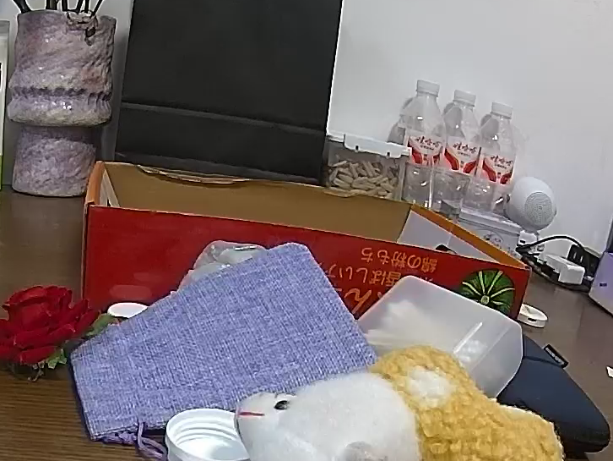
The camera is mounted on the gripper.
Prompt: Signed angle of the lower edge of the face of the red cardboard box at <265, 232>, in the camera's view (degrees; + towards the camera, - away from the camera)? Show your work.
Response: Normal (right, down, forward): [0.26, 0.26, -0.93]
Result: -16

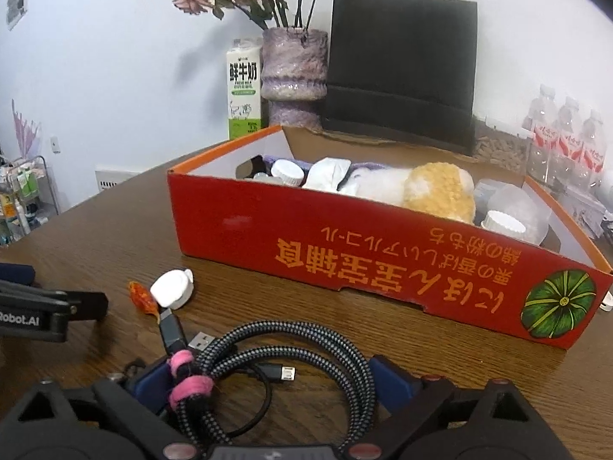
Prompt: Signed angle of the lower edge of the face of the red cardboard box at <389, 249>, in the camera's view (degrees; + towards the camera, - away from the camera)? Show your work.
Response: Normal (right, down, forward): [-0.31, 0.47, -0.82]
Result: -31

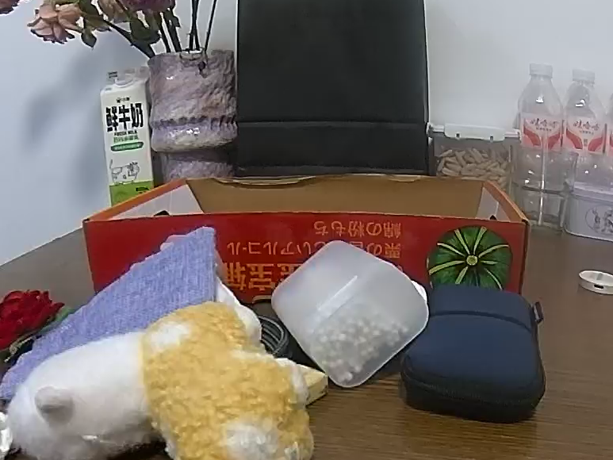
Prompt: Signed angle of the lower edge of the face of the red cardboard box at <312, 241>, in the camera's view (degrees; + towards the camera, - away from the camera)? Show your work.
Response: Normal (right, down, forward): [-0.15, 0.23, -0.96]
Result: -15

